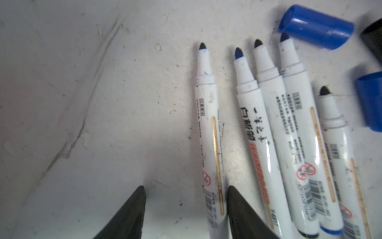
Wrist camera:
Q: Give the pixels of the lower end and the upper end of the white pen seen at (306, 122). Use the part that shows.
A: (335, 235) and (283, 32)
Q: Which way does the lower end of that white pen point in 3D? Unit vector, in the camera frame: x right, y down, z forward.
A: x=0.33, y=0.94, z=0.10
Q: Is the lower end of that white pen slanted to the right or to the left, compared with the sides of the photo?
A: Right.
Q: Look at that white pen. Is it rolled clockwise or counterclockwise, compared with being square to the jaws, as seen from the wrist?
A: CCW.
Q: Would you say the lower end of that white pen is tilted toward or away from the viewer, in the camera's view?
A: Away.
